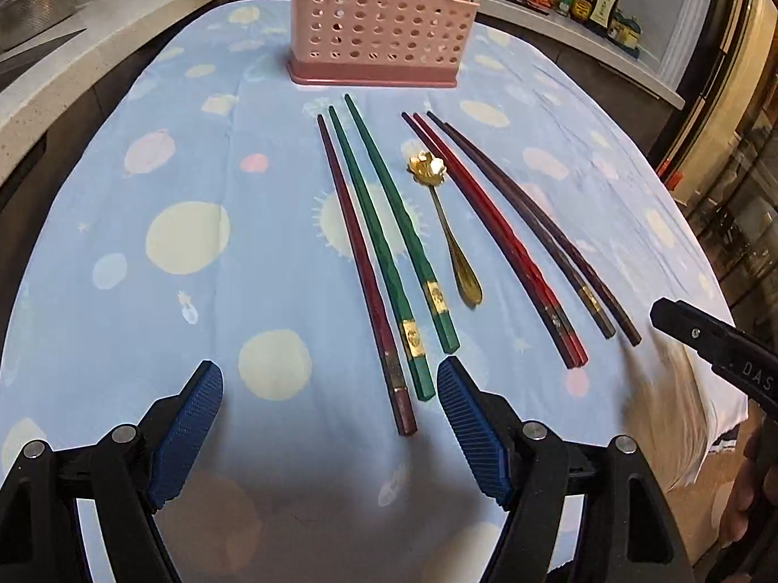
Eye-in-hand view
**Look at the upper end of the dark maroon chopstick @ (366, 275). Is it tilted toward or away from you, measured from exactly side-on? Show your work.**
Ends: upper (318, 115); lower (408, 436)
Axis, lower to upper (right, down, forward): (-0.26, -0.85, 0.46)
Result: away

